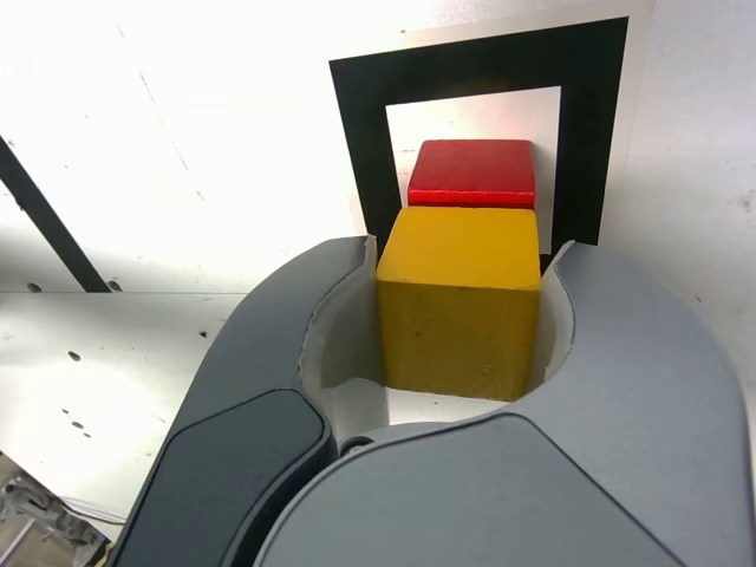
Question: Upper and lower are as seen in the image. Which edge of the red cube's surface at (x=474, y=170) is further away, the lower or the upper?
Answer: upper

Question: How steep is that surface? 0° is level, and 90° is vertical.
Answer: 90 deg

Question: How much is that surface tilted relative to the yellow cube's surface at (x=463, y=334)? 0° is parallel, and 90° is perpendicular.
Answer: 80 deg

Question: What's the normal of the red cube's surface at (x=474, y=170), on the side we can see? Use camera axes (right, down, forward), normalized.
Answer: x=-0.08, y=-0.77, z=-0.63

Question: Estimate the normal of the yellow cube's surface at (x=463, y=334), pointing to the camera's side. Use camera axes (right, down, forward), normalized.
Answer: x=-0.21, y=0.48, z=-0.85

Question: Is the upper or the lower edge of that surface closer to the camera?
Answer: upper

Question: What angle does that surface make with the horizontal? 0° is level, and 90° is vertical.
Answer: 11 deg

